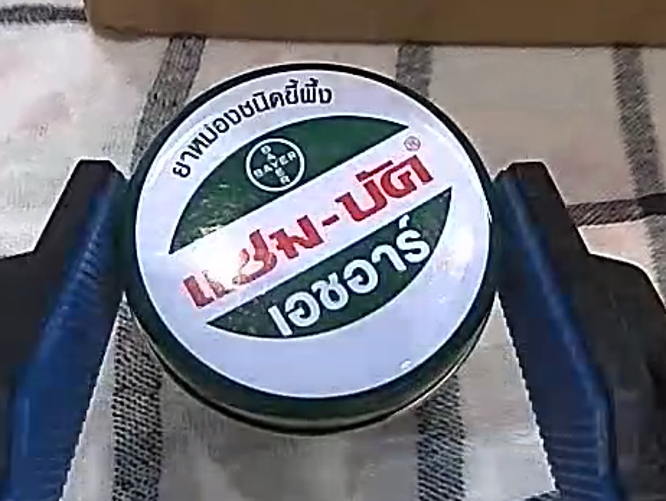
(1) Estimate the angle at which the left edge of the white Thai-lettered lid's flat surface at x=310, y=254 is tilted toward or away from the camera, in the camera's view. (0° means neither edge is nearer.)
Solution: 0°
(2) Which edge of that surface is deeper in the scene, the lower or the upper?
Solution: the upper edge
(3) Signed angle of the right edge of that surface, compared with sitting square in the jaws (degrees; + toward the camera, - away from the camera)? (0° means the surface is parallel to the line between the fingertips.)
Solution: 1
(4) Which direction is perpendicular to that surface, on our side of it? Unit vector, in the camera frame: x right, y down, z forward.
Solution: (0.03, -0.32, -0.95)
